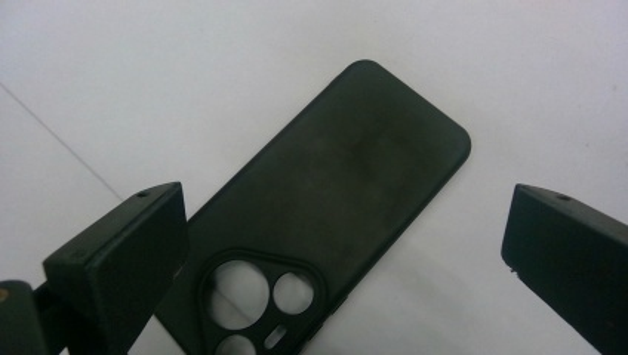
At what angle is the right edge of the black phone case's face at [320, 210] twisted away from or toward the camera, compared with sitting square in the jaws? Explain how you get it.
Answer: Normal (right, down, forward): [-0.02, -0.26, -0.97]
Line between the fingertips: [1.00, 0.01, 0.01]
Result: Toward by 1 degree
